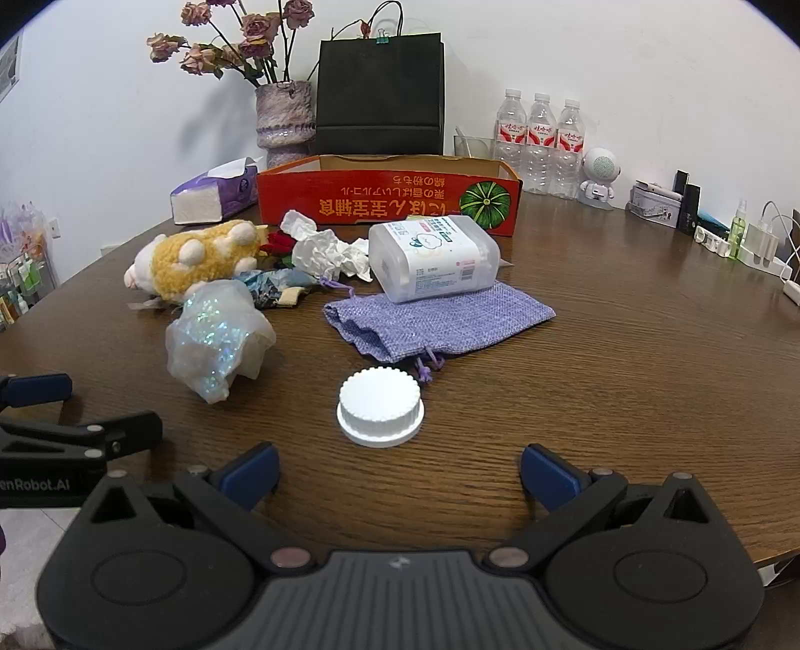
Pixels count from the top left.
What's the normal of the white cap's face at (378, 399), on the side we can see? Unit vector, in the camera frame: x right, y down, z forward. [0.00, -0.85, -0.53]
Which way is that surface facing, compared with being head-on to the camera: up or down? Up
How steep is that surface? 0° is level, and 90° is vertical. 1°
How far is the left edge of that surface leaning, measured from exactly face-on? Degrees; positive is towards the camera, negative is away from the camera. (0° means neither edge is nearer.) -3
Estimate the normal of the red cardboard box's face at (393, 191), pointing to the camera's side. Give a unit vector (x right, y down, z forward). [-0.11, 0.55, -0.83]
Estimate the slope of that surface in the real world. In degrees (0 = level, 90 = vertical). 88°
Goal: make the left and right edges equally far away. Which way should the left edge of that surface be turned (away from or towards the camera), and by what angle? Turn it 7° towards the camera
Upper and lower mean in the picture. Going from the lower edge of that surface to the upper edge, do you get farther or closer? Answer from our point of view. Closer
